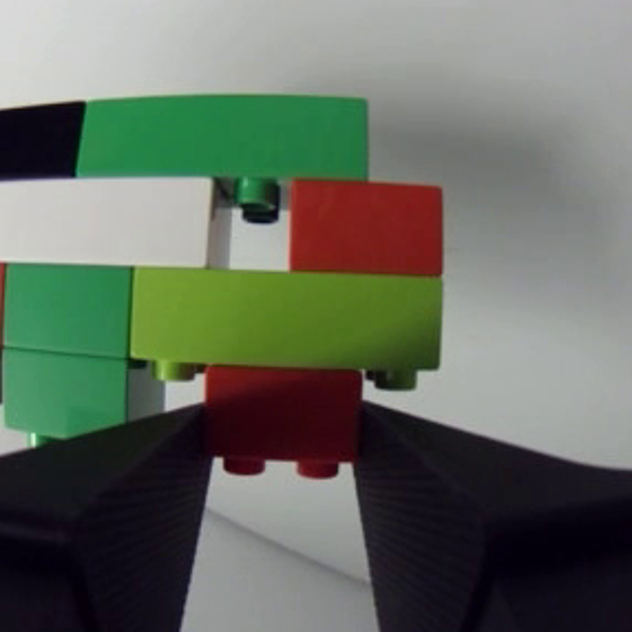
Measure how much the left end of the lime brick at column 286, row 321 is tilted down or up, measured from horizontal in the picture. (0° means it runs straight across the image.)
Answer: 2° up
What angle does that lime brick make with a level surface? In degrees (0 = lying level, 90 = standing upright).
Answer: 17°
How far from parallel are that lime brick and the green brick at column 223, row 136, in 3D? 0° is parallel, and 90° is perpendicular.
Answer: 1°
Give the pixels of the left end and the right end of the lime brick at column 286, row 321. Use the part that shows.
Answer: column 131, row 314 and column 441, row 325
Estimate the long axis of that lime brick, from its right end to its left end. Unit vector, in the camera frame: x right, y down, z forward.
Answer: x=-1.00, y=-0.04, z=-0.05
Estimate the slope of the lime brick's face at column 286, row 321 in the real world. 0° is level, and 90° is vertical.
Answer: 55°
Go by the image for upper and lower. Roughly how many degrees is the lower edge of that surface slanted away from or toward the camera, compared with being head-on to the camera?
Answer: 2° toward the camera
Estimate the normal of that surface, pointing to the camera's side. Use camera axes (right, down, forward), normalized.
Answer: x=0.05, y=-0.05, z=-1.00
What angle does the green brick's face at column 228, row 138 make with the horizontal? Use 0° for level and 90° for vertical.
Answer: 52°
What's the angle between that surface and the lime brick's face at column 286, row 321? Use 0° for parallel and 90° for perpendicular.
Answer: 3°
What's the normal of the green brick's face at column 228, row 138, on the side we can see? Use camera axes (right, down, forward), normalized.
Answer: x=0.04, y=0.01, z=-1.00
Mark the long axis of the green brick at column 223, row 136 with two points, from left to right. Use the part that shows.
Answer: column 77, row 137 and column 369, row 143
